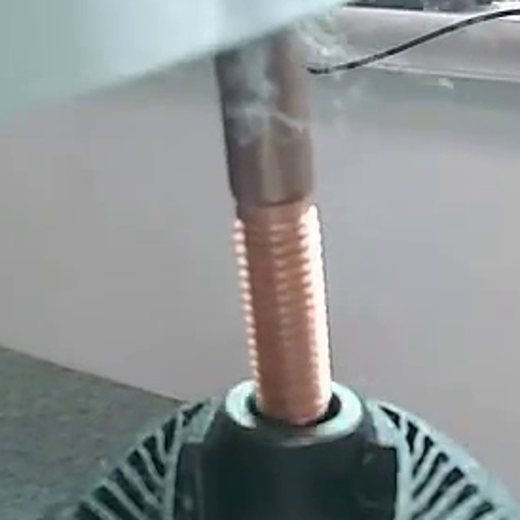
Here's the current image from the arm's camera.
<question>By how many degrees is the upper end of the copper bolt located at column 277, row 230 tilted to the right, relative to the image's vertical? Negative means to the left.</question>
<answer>-6</answer>
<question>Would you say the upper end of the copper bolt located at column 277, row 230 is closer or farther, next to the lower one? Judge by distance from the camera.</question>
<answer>Closer</answer>
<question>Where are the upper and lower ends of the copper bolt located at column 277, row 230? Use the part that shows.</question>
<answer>column 257, row 34 and column 296, row 423</answer>
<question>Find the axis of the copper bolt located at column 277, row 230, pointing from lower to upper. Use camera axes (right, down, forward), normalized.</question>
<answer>[-0.10, -0.91, -0.40]</answer>
